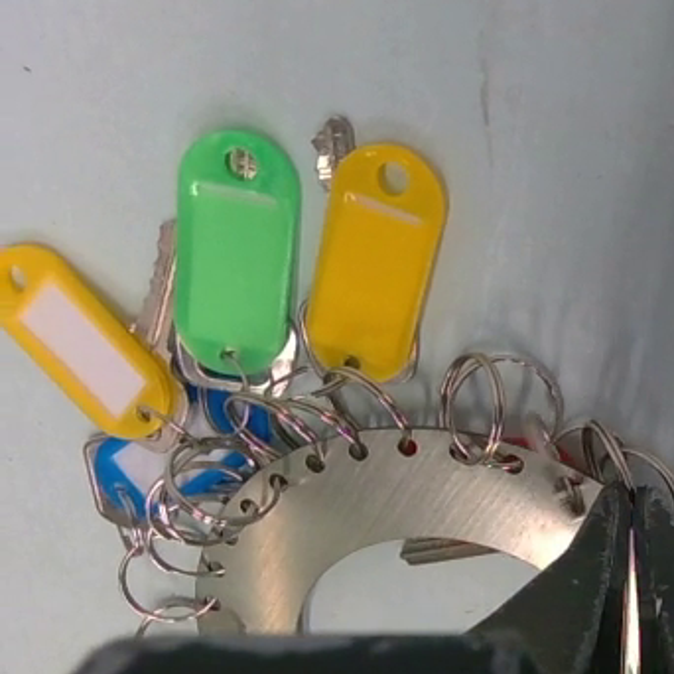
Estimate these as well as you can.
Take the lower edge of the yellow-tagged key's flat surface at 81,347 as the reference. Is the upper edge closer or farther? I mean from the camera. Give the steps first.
Normal (right, down, forward): [-0.46, 0.19, -0.87]
Result: closer
